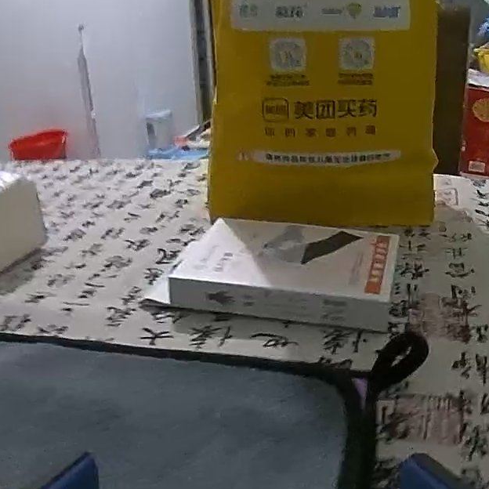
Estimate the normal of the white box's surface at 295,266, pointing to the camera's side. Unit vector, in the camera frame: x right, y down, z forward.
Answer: x=-0.04, y=-0.90, z=-0.43
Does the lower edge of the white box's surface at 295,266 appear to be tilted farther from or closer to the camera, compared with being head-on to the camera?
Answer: Closer.
